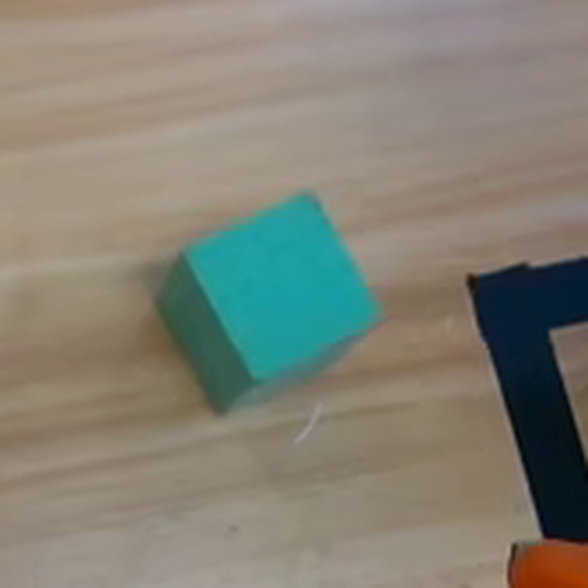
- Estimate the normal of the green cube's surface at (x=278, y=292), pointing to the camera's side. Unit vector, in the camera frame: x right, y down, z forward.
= [0.26, -0.32, -0.91]
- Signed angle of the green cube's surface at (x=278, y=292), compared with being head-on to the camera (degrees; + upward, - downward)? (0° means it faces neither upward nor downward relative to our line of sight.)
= 19
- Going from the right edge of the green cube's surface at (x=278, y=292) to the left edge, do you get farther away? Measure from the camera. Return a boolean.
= False
